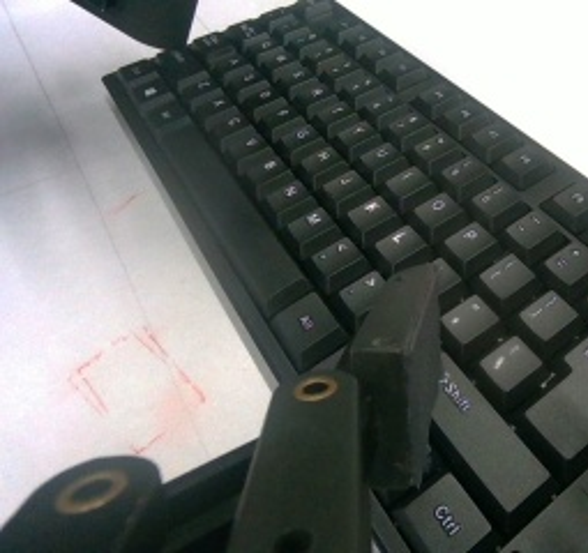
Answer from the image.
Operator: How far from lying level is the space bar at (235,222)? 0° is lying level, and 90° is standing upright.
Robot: 1 deg
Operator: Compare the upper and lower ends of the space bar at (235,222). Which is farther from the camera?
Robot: upper
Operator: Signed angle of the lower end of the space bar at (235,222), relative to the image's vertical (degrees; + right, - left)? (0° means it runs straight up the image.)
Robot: 33
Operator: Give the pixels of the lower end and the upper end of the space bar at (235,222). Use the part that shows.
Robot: (288,306) and (175,129)
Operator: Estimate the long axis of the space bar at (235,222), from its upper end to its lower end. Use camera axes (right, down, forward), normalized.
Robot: (0.39, 0.62, -0.68)
